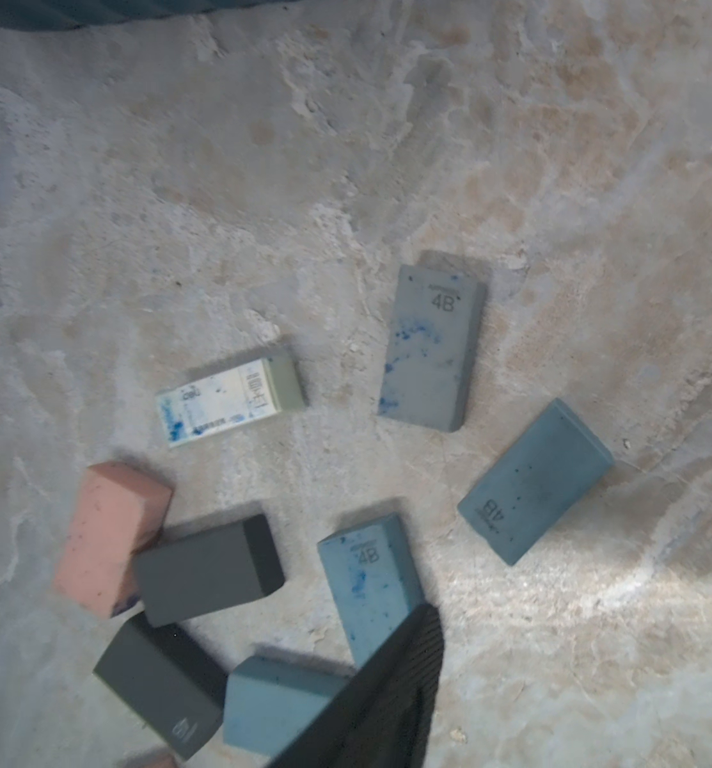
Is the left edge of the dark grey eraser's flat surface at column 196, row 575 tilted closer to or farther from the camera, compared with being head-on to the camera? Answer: Farther from the camera
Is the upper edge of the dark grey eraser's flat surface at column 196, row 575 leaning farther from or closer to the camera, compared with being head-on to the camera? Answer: Closer to the camera
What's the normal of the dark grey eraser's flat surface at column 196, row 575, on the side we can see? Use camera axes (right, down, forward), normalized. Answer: x=-0.55, y=0.07, z=-0.83
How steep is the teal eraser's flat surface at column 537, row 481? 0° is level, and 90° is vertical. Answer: 1 deg
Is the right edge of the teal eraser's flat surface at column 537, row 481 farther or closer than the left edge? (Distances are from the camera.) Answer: Closer
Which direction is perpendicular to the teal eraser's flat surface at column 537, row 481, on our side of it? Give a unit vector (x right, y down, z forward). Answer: x=-0.55, y=0.07, z=-0.83
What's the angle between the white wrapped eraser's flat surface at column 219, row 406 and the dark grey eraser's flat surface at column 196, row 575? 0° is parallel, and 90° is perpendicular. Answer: 1 deg
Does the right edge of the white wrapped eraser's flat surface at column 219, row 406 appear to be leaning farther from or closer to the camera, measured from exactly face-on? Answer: Closer to the camera
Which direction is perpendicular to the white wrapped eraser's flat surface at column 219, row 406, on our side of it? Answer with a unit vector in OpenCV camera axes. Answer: x=-0.56, y=0.07, z=-0.82
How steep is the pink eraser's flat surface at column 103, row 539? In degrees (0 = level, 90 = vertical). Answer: 1 deg
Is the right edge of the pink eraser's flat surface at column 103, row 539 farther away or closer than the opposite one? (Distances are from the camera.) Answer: Closer
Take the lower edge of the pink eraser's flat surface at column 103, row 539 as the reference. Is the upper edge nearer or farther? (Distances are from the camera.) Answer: Nearer
